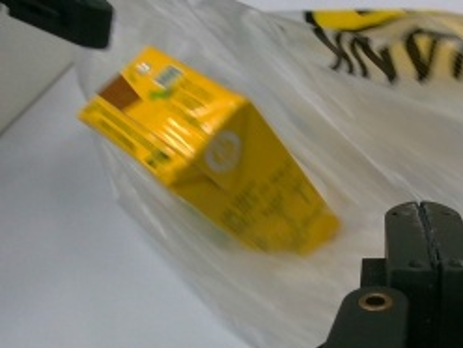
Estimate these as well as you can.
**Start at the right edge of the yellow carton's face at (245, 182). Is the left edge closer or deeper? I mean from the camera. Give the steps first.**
Normal (right, down, forward): x=0.54, y=0.40, z=-0.74
Result: Closer

